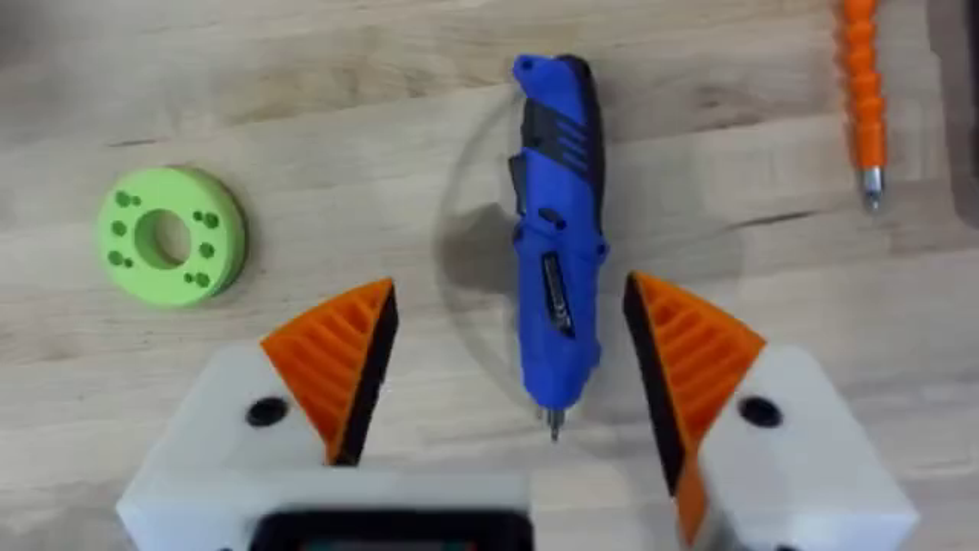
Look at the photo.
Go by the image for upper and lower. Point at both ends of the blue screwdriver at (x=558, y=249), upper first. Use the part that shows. (x=561, y=54) and (x=555, y=440)
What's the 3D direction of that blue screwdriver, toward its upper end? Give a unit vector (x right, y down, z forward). [0.00, -0.99, -0.13]
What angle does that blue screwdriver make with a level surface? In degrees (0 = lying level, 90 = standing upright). 2 deg
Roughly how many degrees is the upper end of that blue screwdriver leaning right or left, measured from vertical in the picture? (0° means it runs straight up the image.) 1 deg right
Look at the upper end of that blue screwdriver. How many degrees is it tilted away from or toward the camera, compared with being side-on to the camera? 5 deg toward the camera
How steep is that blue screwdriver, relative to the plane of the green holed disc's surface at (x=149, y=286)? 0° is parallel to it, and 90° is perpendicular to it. 2 deg
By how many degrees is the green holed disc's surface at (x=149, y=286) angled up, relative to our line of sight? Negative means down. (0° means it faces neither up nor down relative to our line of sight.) -13
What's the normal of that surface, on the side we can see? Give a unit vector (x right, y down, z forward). [-0.05, 0.17, -0.98]
